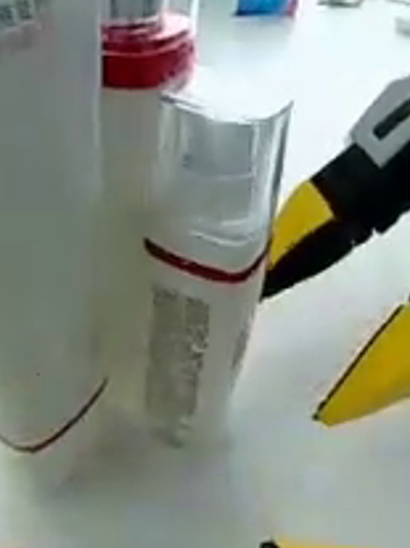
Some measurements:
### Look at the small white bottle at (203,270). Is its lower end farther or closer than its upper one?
Farther

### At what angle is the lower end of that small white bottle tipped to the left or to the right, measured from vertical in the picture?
To the left by 8°

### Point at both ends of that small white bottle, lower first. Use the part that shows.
(176,442) and (224,98)

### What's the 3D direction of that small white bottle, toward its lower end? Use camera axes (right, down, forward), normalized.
[-0.12, 0.82, 0.56]

